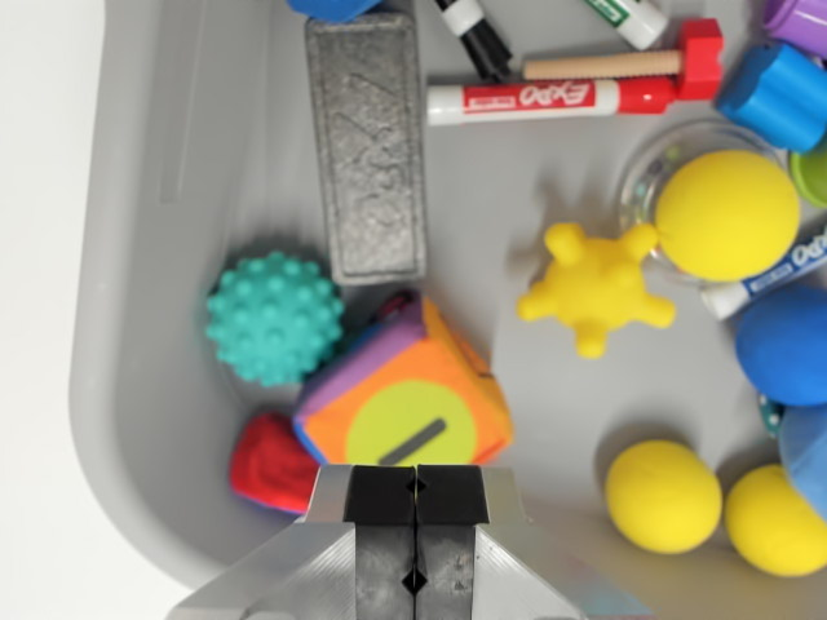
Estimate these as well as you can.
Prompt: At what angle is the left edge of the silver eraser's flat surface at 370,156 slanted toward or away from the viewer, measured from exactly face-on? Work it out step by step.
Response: Normal (right, down, forward): (0.11, 0.33, -0.94)
Result: Toward by 2°.

